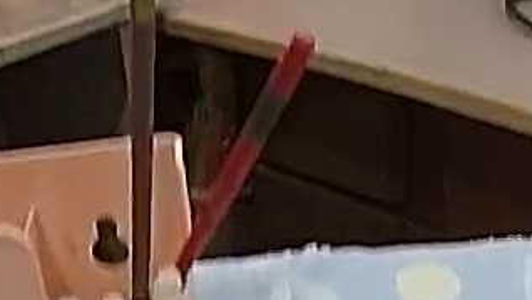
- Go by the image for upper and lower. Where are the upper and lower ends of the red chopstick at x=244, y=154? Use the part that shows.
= x=307, y=34 and x=179, y=273
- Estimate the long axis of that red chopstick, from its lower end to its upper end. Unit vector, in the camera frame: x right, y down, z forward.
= (0.39, -0.70, -0.60)
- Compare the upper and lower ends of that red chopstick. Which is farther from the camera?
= lower
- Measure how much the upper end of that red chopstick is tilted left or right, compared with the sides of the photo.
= right by 28°
